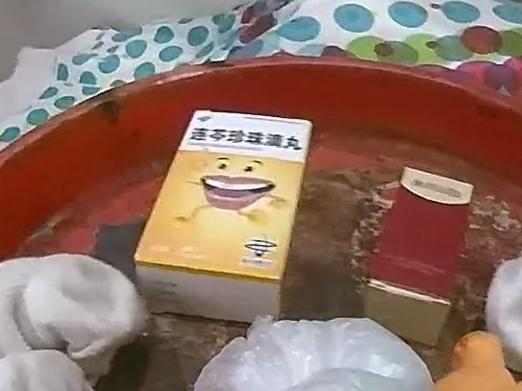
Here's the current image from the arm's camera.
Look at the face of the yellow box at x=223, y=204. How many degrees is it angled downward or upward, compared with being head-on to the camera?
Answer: up by 45 degrees
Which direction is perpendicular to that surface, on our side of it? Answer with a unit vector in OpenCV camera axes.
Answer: [-0.01, -0.71, -0.70]
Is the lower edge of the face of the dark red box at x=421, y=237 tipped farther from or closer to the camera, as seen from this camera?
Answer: closer
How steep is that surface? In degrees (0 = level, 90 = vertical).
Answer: 1 degree
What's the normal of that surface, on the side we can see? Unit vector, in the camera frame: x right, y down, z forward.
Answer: [-0.03, -0.72, -0.69]
